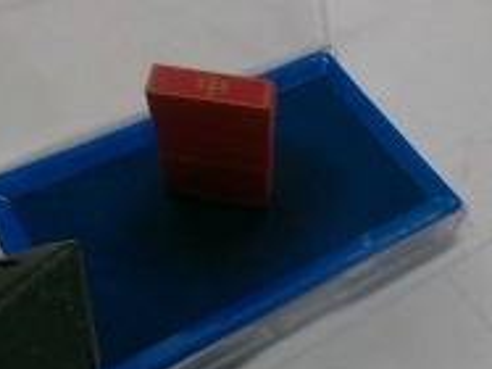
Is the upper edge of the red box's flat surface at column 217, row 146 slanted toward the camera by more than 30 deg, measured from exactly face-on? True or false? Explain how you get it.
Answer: Normal (right, down, forward): [-0.13, 0.76, -0.64]
Result: True.
